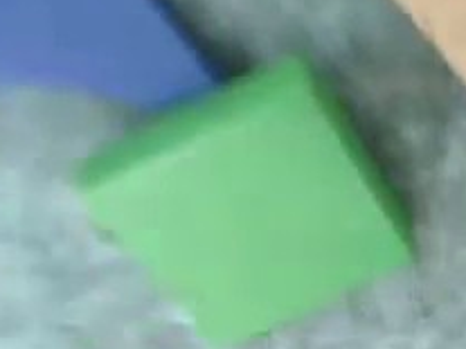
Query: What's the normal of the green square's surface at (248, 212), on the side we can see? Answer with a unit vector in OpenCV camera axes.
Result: [-0.11, 0.55, -0.83]
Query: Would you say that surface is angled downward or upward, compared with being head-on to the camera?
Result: Down.
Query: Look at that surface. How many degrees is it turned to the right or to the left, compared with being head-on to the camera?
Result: Left by 7°.
